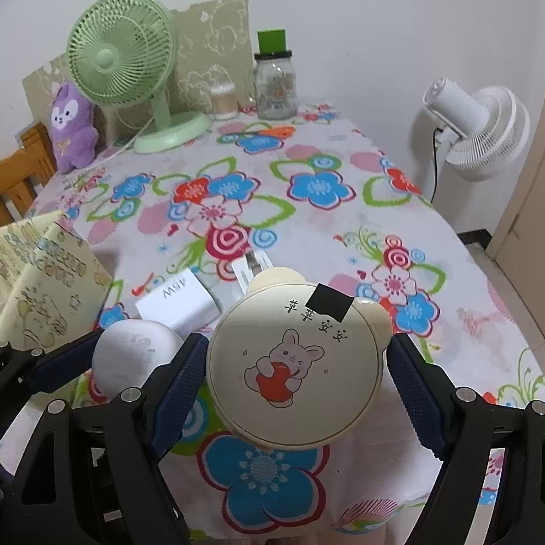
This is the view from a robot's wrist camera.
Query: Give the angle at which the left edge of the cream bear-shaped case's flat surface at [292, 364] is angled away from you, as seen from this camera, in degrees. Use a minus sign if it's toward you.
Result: 4
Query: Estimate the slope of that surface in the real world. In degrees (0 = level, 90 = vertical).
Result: 8°
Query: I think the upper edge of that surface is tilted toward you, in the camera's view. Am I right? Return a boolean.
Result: false
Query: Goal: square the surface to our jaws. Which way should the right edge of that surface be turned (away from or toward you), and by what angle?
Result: turn it away from me by 3°
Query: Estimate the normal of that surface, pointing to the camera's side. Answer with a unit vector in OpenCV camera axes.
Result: (-0.13, -0.51, -0.85)
